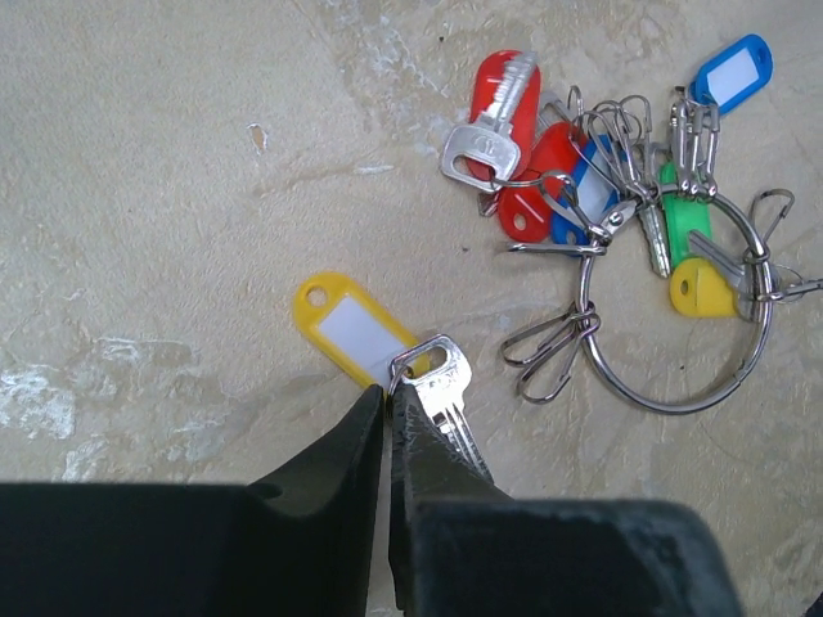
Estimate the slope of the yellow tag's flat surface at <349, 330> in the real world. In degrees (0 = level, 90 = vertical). 2 deg
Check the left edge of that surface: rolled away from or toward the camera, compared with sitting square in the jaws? toward the camera
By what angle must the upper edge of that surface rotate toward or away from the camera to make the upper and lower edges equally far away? turn it 5 deg toward the camera
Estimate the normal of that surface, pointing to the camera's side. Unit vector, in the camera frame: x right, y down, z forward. x=0.24, y=-0.12, z=-0.96
